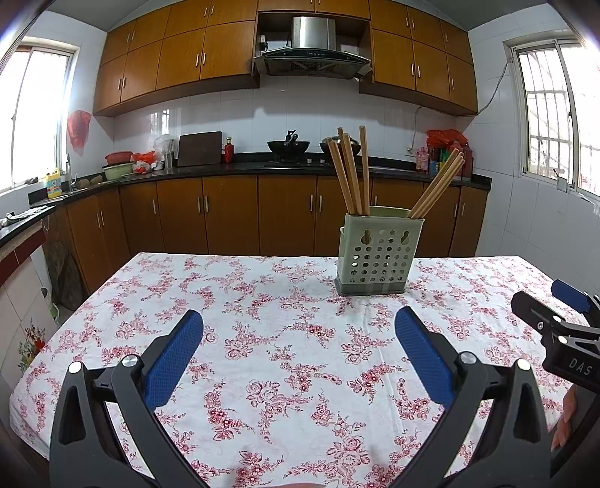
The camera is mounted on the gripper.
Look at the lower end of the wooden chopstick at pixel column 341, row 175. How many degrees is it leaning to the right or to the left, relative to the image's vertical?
16° to the right.
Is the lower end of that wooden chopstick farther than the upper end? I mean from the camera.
Yes.
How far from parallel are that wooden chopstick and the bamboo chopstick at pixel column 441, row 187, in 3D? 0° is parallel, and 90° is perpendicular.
42°.
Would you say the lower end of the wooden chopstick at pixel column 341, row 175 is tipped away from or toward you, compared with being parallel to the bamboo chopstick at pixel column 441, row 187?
Away from me.
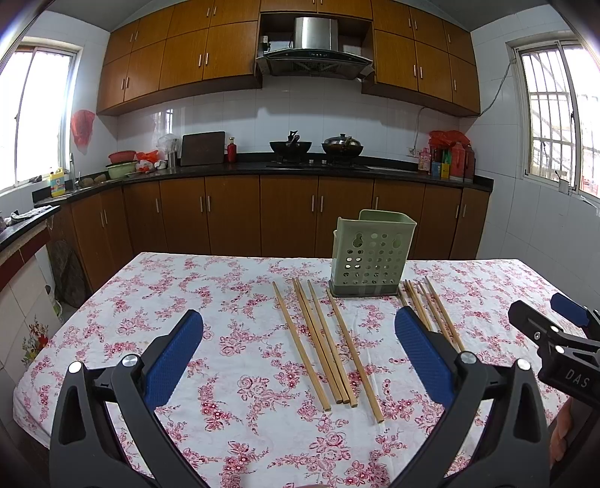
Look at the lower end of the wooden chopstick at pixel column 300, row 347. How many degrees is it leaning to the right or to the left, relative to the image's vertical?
23° to the right.
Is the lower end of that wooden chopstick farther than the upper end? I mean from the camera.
No.
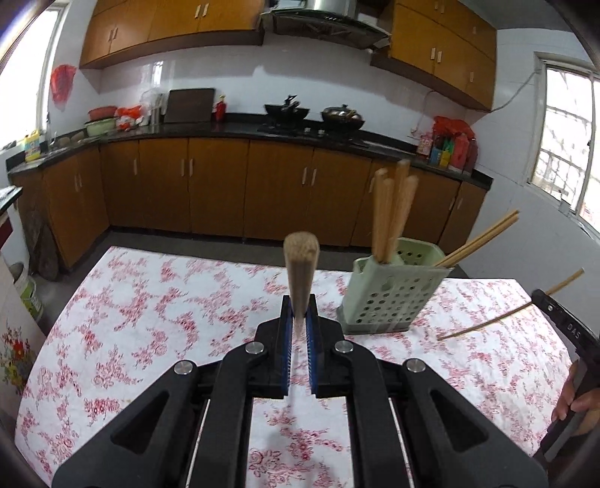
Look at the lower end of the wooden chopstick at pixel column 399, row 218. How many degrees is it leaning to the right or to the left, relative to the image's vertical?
16° to the left.
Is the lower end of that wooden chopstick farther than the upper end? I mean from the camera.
Yes.
